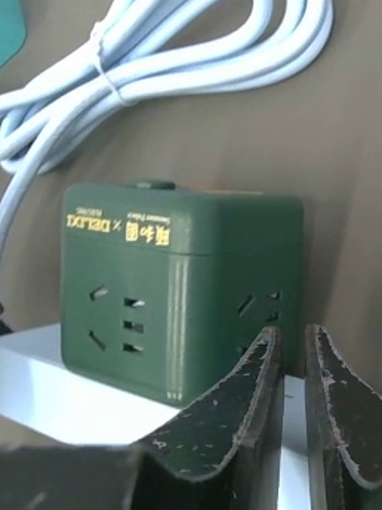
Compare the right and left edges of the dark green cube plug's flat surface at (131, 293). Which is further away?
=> the left edge
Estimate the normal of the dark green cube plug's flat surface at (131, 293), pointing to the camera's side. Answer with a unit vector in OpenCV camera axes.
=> (-0.65, 0.05, -0.76)
